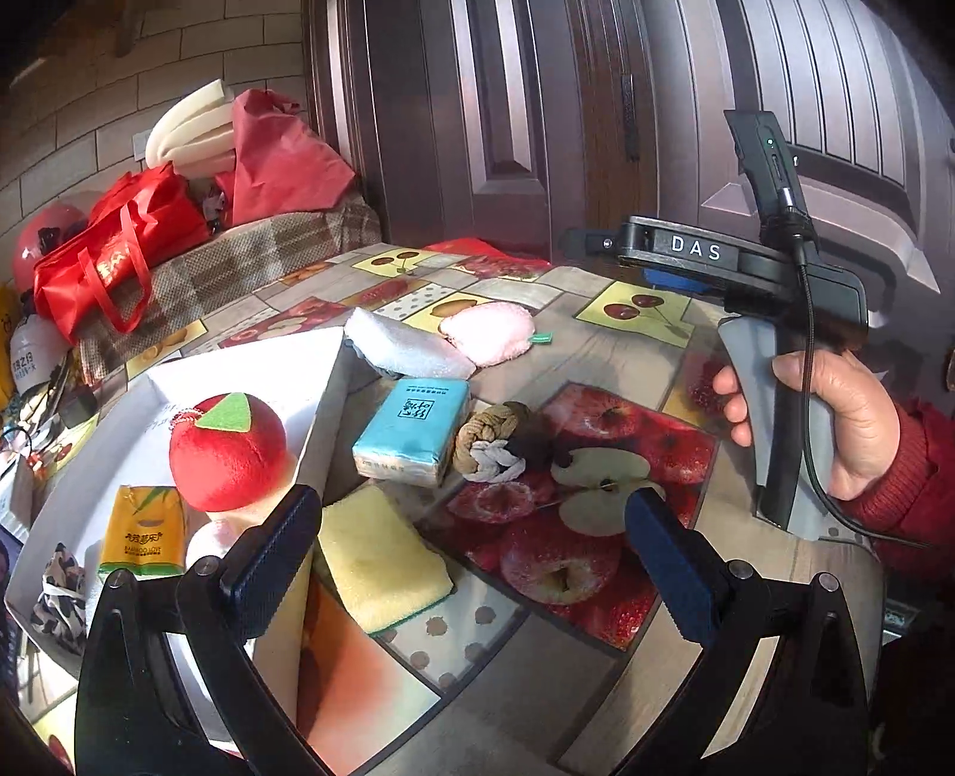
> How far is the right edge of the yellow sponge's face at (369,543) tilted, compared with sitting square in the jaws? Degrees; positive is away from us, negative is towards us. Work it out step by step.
Normal (right, down, forward): x=-0.05, y=-0.80, z=-0.60
Line between the fingertips: x=1.00, y=0.01, z=0.03
Result: -4
